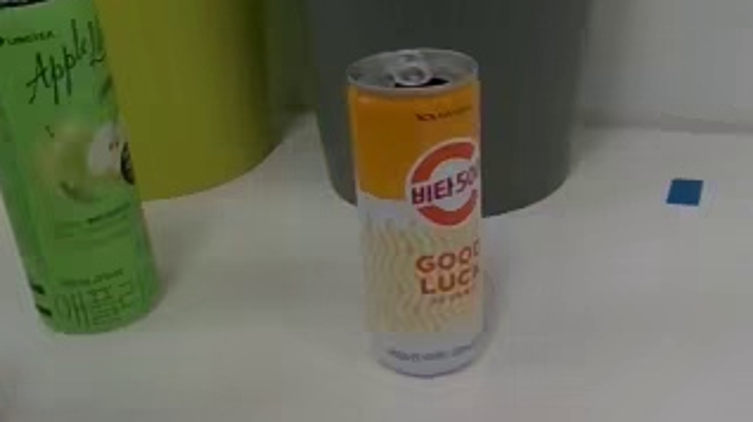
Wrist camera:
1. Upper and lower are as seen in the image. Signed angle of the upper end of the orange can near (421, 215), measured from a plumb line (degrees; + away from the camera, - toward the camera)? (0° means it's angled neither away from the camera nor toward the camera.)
0
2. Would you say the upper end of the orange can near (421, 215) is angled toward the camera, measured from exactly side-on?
Yes
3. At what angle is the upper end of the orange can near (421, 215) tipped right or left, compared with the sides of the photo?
Left by 4°
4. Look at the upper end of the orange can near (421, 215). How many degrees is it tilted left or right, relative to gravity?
Left by 1°
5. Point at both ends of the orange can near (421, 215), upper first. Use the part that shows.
(409, 49) and (432, 375)
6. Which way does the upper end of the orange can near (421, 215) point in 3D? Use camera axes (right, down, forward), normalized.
x=-0.09, y=-0.90, z=-0.43
